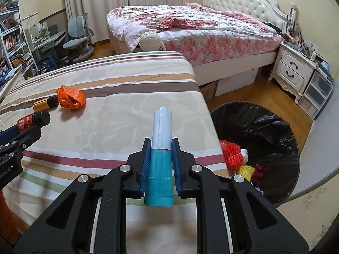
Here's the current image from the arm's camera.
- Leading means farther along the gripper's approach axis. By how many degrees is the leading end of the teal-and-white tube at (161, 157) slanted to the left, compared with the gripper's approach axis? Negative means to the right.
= -1
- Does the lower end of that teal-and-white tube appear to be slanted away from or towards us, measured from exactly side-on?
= Towards us.
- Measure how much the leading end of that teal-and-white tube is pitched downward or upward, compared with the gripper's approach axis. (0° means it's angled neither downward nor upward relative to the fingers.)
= Upward by 32 deg.
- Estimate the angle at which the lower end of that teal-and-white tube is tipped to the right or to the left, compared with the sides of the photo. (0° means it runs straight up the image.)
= To the left by 1 deg.
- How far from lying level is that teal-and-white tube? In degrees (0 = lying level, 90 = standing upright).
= 0 deg.
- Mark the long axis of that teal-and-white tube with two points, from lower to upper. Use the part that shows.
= (160, 206) and (162, 107)
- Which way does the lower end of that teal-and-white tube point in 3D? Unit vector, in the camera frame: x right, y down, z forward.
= (0.02, 0.81, -0.59)
